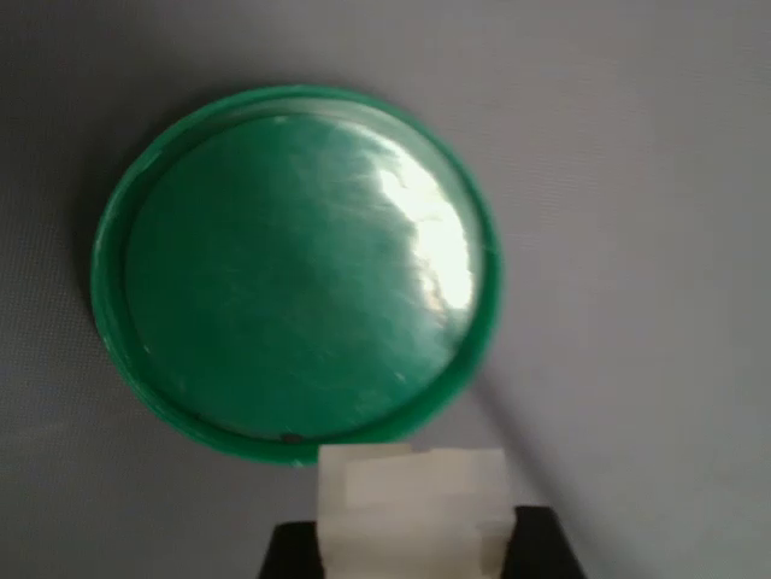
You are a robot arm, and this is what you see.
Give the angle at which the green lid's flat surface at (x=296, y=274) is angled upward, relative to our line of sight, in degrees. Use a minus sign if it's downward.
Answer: -19
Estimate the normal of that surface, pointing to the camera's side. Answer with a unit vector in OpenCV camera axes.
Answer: x=0.12, y=0.35, z=-0.93
